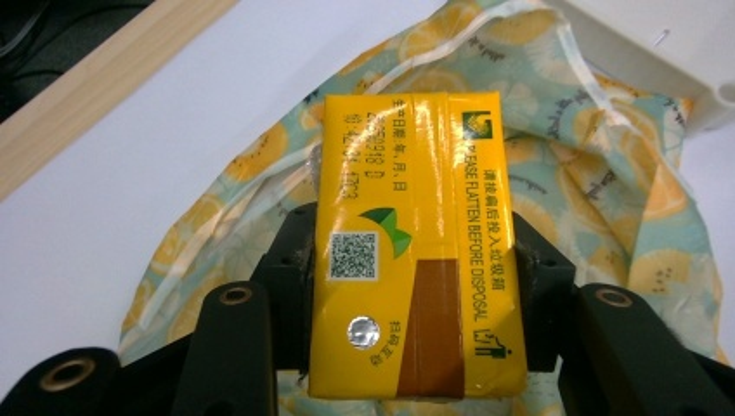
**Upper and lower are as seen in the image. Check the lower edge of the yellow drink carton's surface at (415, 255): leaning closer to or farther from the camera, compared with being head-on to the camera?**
closer

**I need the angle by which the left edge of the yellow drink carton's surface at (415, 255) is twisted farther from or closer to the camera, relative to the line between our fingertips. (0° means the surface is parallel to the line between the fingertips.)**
2° farther

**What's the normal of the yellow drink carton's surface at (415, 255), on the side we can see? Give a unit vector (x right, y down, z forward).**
(-0.03, -0.31, -0.95)

